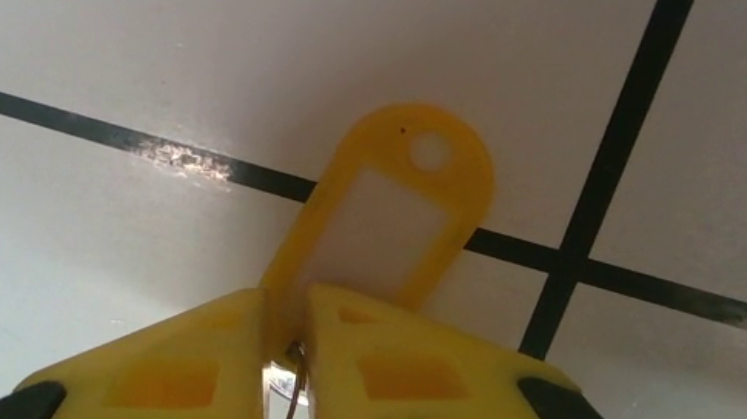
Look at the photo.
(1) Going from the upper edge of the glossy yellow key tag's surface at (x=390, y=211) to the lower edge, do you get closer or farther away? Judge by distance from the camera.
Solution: farther away
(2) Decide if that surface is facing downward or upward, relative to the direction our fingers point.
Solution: upward
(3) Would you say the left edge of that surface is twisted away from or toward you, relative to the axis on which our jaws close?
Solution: away from me
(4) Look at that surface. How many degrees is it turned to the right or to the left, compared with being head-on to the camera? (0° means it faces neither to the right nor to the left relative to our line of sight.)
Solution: 5° to the left
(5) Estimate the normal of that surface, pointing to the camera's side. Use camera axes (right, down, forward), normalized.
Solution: x=-0.10, y=0.42, z=-0.90
